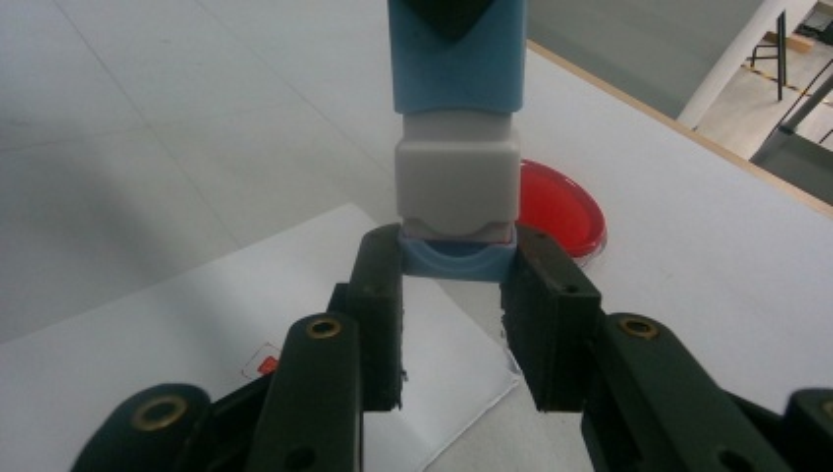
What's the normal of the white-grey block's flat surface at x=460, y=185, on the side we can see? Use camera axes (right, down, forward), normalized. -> (-0.07, 0.52, -0.85)
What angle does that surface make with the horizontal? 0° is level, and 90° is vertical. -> 79 deg.
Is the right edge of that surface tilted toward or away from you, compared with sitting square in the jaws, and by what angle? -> 4 deg toward.
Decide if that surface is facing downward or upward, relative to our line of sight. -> Down.
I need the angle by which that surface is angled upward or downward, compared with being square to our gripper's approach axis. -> 14 deg down.
